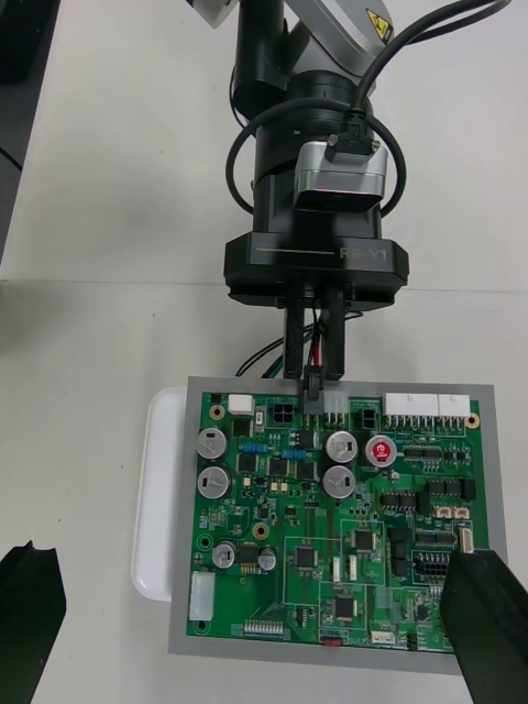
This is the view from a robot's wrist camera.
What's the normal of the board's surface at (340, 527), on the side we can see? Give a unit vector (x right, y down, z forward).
x=-0.05, y=-0.22, z=-0.97
